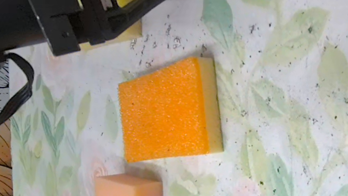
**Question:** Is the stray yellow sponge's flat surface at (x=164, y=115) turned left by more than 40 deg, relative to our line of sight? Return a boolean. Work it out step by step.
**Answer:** Normal (right, down, forward): x=-0.83, y=-0.01, z=-0.55
Result: true

